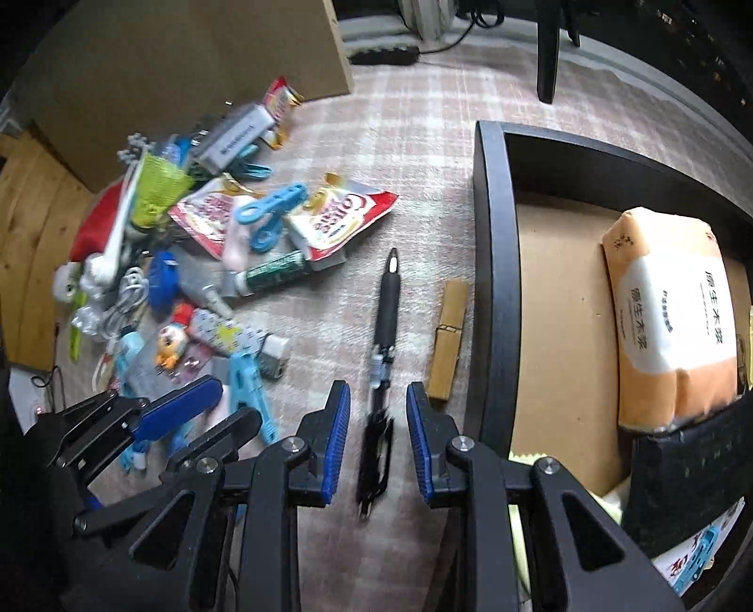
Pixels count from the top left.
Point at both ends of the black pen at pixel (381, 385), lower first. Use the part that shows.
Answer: (369, 520) and (391, 247)
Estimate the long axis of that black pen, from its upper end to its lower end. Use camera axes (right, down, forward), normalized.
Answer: x=-0.08, y=0.98, z=-0.18
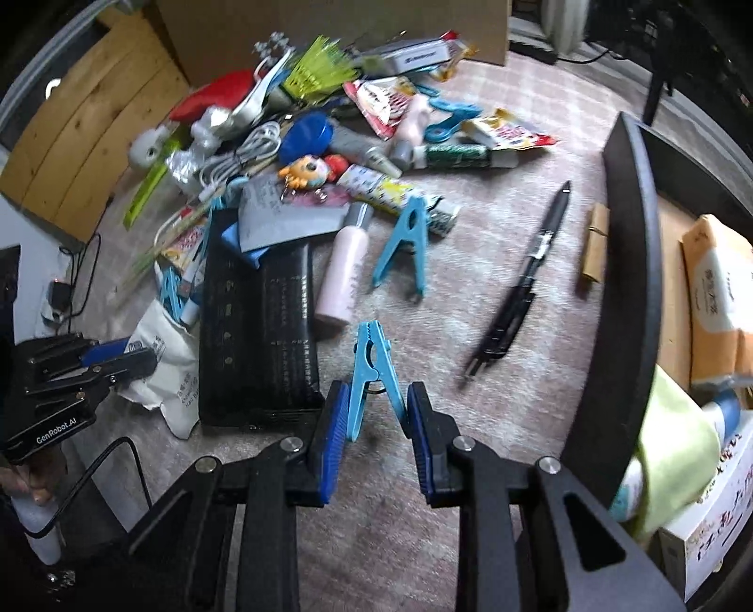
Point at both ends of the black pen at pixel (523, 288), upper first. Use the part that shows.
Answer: (567, 180) and (466, 391)
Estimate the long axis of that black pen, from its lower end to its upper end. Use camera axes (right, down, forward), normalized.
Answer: x=0.55, y=-0.83, z=0.12
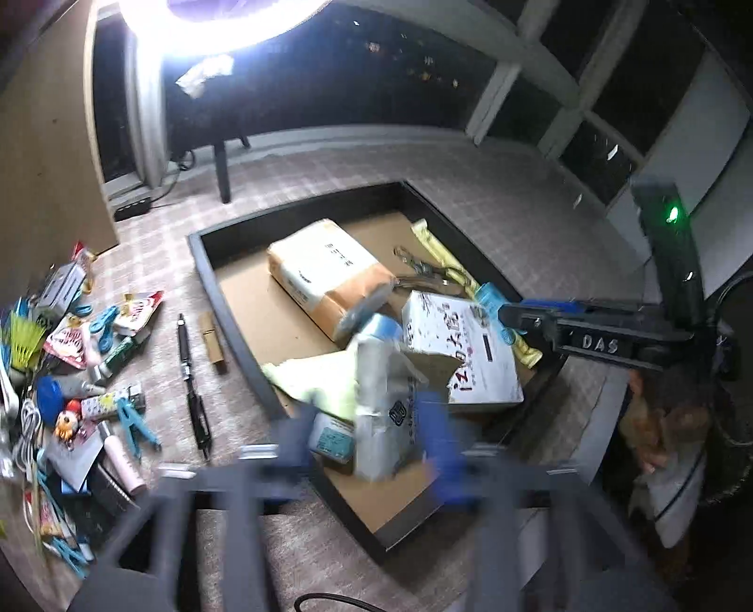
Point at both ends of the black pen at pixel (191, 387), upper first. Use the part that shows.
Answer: (179, 313) and (210, 459)
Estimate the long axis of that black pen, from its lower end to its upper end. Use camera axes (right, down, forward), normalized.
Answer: x=-0.41, y=-0.82, z=0.39
